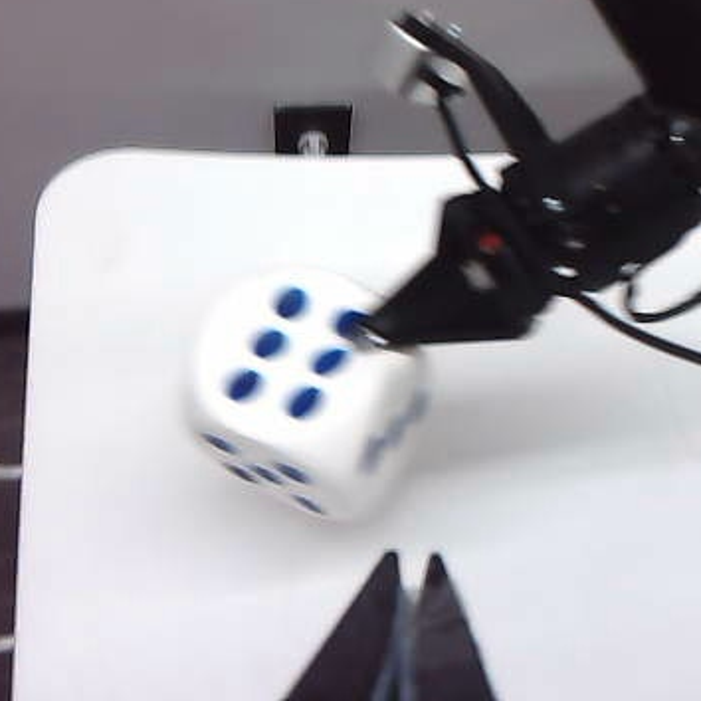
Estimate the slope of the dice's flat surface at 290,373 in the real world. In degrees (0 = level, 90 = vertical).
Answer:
3 degrees.
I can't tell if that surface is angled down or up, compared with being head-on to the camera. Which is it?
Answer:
Up.
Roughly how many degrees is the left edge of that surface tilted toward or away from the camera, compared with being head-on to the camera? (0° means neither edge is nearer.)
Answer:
4 degrees away from the camera.
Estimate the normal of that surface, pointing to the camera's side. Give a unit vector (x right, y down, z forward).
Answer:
(0.00, -0.49, -0.87)
